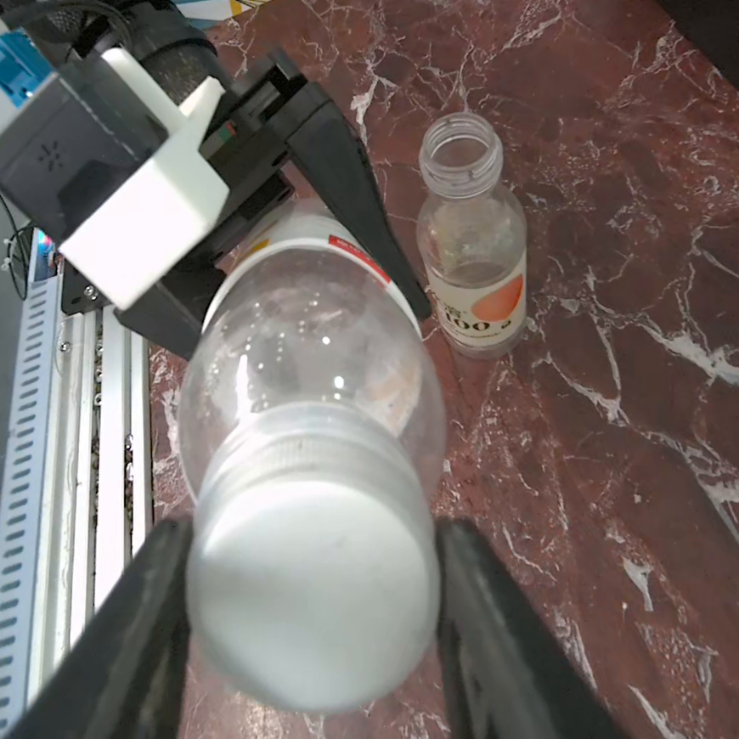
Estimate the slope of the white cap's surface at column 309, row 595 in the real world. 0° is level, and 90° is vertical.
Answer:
45 degrees
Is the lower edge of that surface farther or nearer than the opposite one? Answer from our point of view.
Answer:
farther
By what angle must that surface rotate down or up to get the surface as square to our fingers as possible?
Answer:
turn it down by 19 degrees
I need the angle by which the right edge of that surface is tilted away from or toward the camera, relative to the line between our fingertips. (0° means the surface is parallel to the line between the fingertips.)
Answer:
0 degrees
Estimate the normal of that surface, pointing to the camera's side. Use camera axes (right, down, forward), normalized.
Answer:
[0.08, 0.37, -0.93]
